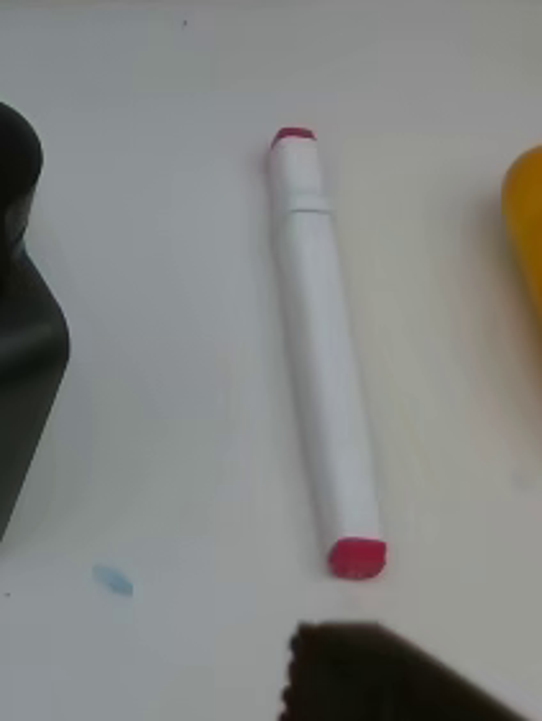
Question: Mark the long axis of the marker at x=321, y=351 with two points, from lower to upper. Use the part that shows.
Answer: x=359, y=579 and x=285, y=128

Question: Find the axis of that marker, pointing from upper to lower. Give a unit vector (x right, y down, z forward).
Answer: x=0.10, y=0.82, z=-0.57

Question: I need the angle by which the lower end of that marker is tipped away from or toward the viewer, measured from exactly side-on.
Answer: toward by 36 deg

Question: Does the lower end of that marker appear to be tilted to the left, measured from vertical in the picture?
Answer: no

